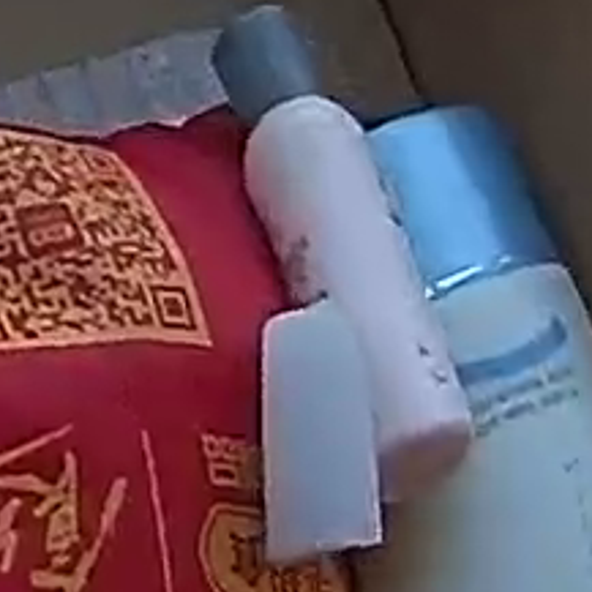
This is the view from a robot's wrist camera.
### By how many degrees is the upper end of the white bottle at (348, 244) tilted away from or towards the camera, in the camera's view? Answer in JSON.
{"direction": "away", "degrees": 31}

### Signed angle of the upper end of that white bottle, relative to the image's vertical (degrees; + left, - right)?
25

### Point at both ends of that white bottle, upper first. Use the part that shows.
(234, 19) and (446, 474)

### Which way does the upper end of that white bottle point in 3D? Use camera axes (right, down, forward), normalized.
x=-0.39, y=-0.78, z=0.49

